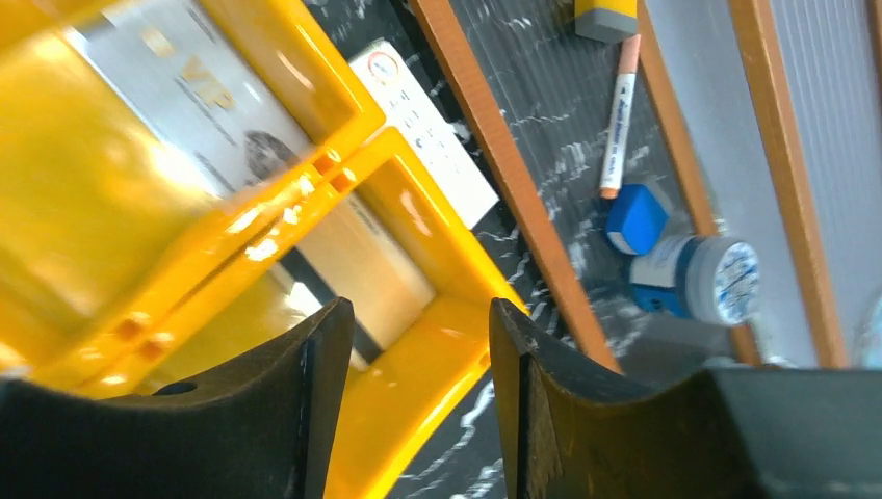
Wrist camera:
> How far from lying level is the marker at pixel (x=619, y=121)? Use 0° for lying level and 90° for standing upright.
1°
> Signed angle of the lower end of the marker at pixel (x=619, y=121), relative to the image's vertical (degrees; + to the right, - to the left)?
-8
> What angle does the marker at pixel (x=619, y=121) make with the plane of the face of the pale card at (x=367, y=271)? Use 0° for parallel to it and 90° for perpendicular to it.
3°
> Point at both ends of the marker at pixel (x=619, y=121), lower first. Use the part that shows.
(x=608, y=199) and (x=632, y=34)
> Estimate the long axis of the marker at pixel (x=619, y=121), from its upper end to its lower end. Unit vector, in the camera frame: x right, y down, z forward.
[-0.14, 0.99, 0.01]
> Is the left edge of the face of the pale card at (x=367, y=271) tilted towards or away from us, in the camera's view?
Towards
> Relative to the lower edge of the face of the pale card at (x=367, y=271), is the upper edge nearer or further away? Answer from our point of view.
Nearer
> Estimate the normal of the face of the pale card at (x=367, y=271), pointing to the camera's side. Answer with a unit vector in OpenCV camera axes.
[0.46, 0.13, -0.88]
